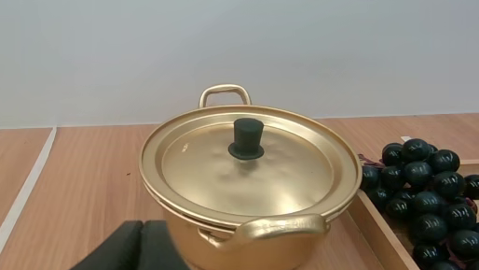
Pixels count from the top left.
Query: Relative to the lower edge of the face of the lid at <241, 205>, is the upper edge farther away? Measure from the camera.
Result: Yes.
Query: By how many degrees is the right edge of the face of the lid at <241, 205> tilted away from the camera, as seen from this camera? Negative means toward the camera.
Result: 5
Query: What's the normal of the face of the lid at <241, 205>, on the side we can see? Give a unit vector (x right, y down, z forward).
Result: x=0.05, y=-0.86, z=-0.50
